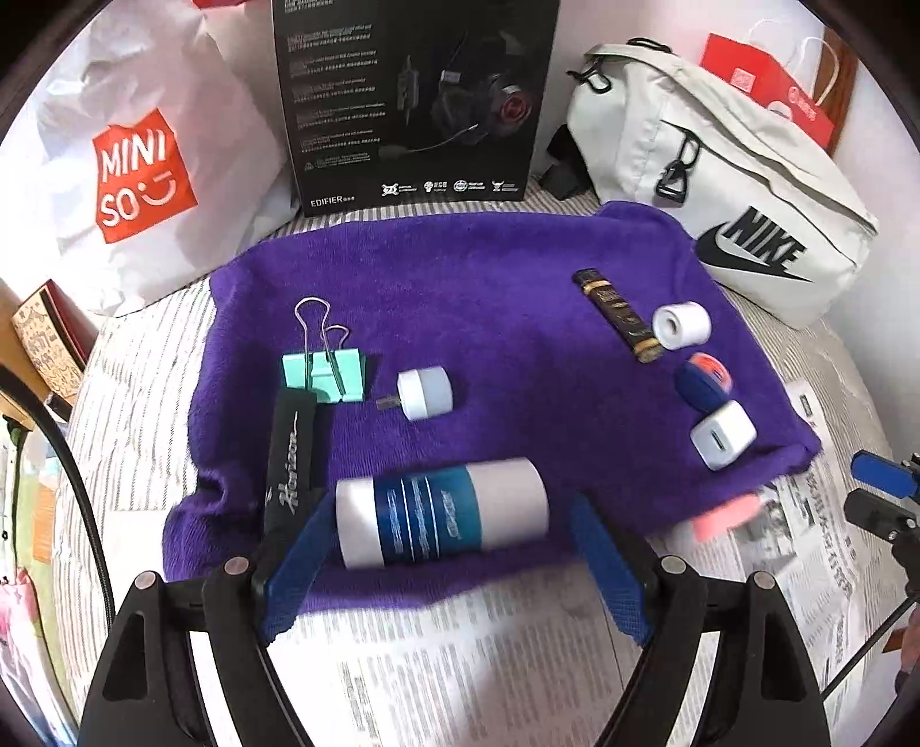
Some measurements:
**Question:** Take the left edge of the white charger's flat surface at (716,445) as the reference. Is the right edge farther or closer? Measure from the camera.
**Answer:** closer

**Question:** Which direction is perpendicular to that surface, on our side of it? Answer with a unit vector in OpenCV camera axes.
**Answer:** x=-0.90, y=0.25, z=-0.35

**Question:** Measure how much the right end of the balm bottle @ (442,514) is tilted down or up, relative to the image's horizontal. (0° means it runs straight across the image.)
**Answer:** up by 10°

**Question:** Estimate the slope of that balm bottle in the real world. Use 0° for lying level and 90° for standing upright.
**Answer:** 2°

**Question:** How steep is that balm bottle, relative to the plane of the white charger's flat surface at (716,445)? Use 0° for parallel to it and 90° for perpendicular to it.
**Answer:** 78°

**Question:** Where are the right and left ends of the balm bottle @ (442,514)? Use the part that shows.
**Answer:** (545,492) and (337,530)

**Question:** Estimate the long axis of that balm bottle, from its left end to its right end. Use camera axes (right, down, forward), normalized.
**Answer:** x=0.97, y=-0.14, z=0.17

